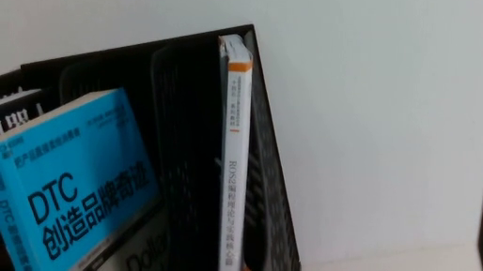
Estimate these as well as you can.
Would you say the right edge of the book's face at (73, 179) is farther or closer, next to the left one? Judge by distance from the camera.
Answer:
Farther
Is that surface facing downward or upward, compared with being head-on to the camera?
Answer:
Up
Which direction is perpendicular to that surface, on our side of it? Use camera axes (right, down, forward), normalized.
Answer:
(0.91, -0.20, -0.36)
